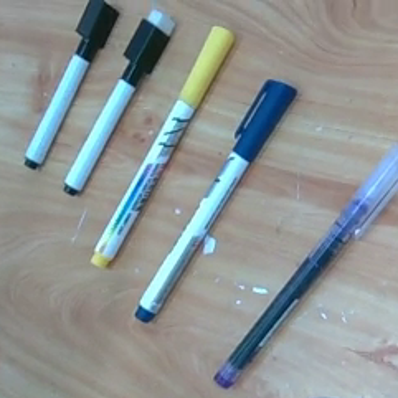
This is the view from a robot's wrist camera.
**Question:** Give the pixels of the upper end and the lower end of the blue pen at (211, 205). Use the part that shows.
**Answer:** (285, 82) and (141, 321)

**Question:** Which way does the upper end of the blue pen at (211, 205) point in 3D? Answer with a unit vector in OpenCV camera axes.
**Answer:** [0.53, -0.85, -0.09]

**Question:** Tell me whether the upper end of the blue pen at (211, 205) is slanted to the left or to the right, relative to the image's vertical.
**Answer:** To the right

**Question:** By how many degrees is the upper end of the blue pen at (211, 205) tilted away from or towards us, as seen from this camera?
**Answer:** 6 degrees towards us

